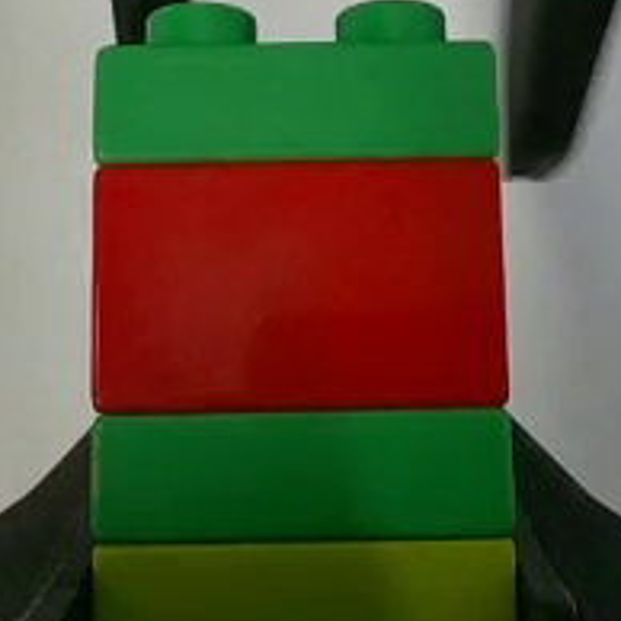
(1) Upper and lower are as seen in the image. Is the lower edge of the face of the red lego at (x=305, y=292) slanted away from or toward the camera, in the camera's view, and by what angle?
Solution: toward the camera by 7°
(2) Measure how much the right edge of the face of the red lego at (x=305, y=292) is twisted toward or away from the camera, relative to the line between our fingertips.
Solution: 0°
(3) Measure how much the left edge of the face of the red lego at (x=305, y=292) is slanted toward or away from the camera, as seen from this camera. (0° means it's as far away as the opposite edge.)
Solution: away from the camera by 1°
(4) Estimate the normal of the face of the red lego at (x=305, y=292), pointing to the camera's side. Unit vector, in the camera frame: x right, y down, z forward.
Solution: (-0.01, -0.10, -0.99)
